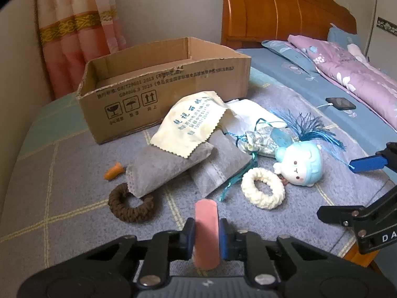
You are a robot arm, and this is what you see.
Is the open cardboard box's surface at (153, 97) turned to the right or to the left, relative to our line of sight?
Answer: to the right
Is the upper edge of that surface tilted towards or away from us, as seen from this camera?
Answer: towards us
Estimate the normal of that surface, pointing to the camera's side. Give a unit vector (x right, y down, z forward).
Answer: x=0.46, y=0.60, z=-0.66
